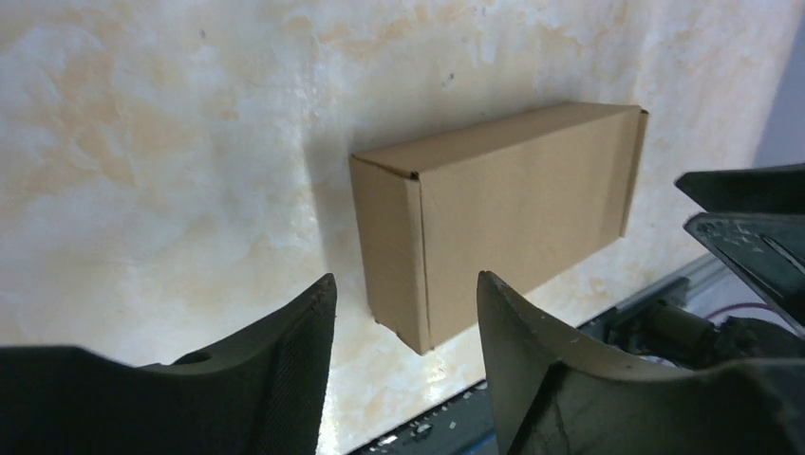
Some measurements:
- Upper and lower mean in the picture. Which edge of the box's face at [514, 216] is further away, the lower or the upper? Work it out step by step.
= Normal (right, down, forward): (0.58, 0.30, -0.76)
Result: Lower.
